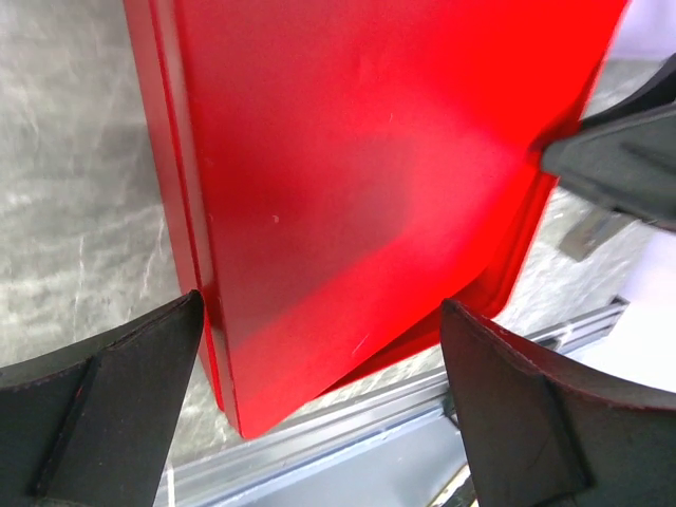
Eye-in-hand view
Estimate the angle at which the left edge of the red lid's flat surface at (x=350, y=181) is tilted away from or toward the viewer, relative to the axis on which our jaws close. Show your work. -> Normal (right, down, forward): (0.60, 0.52, -0.61)
Line between the fingertips: (1.00, 0.01, 0.00)
Result: Toward the viewer by 37 deg
